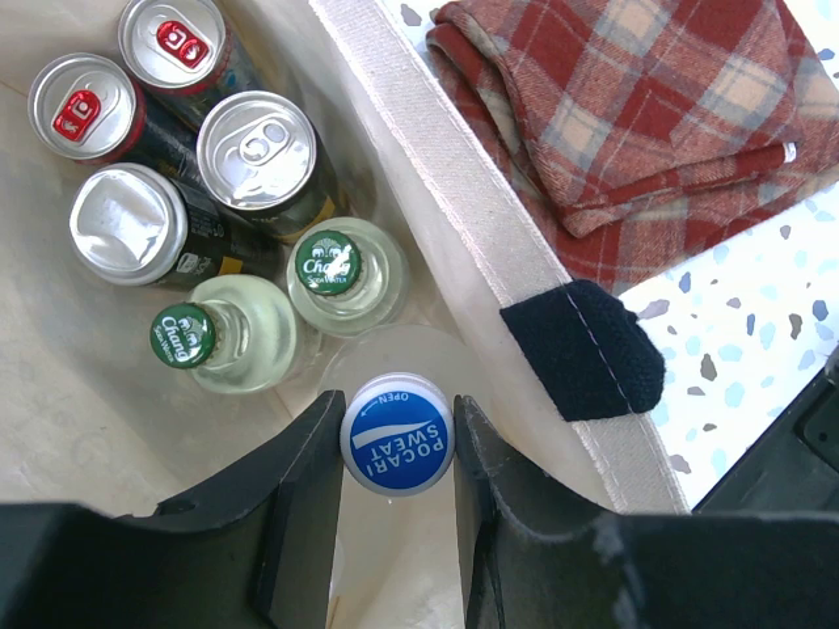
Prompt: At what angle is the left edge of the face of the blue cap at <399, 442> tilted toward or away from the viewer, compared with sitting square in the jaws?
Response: 0°.

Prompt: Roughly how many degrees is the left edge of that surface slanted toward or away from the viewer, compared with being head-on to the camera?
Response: 2° away.

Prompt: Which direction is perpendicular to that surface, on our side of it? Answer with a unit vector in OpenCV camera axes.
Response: (0.01, -0.07, -1.00)

